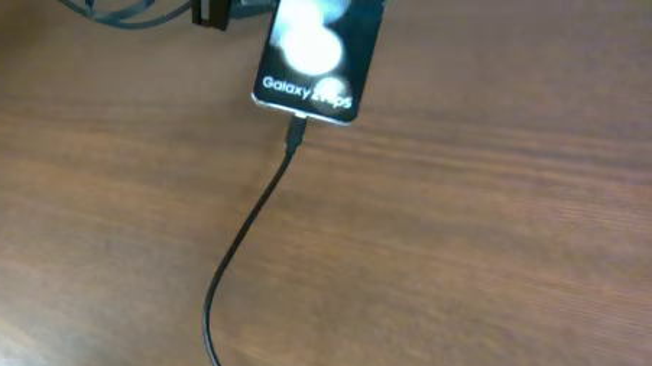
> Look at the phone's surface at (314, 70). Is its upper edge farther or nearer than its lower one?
farther
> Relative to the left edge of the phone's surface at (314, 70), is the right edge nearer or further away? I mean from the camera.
further away
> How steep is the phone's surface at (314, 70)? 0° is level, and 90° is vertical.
32°
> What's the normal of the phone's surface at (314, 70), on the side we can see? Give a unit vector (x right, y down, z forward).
x=0.21, y=-0.16, z=-0.96
